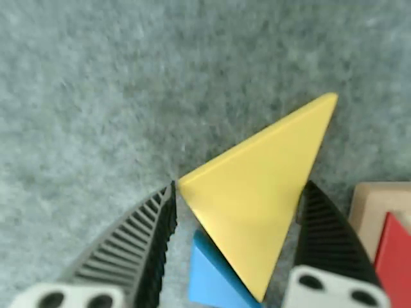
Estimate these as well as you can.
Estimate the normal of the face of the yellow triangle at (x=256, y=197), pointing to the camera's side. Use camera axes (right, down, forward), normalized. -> (0.02, 0.27, -0.96)
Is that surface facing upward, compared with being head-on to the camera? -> no
